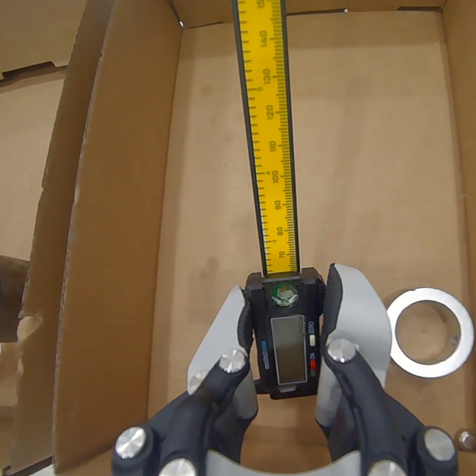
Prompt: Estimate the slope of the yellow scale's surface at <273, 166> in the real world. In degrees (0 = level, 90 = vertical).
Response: 35°

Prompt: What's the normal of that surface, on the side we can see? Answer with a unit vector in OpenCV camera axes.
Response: x=-0.07, y=0.27, z=-0.96

